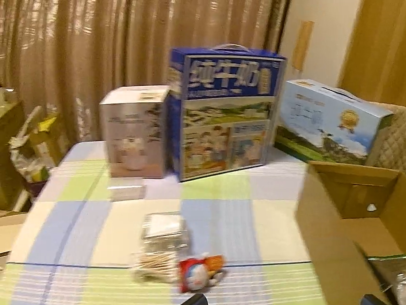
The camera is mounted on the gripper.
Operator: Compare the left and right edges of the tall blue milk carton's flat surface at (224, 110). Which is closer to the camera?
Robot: The left edge
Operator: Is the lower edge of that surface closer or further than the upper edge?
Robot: Further
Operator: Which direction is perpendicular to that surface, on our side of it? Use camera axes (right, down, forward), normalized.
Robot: [0.37, 0.43, -0.82]
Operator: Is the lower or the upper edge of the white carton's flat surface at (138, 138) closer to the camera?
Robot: The upper edge
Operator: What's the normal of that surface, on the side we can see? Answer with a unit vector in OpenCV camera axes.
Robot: [-0.05, 0.45, -0.89]
